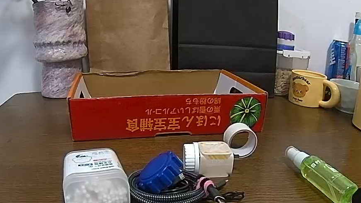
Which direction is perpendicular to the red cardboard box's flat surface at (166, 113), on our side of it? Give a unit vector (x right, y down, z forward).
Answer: [0.23, 0.33, -0.92]
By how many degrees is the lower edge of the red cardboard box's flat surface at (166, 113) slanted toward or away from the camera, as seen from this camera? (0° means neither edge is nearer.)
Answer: 22 deg away.
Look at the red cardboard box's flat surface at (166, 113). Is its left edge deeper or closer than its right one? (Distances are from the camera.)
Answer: Closer.
